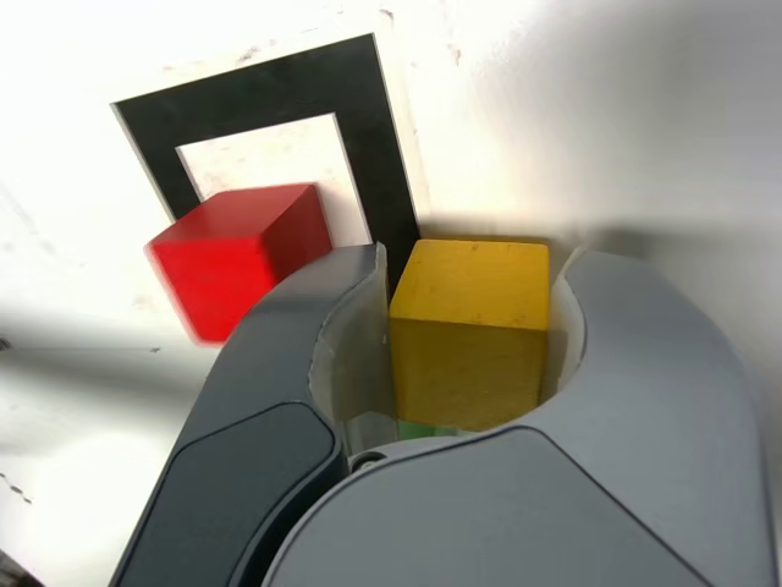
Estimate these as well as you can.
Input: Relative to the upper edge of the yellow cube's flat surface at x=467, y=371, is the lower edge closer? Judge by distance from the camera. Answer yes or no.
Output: No
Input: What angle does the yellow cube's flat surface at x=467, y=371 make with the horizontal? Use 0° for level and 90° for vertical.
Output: 5°
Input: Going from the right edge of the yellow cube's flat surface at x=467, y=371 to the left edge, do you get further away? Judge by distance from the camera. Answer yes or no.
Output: Yes
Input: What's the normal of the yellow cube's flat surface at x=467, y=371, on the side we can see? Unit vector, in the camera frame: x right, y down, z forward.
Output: [-0.25, 0.49, -0.83]
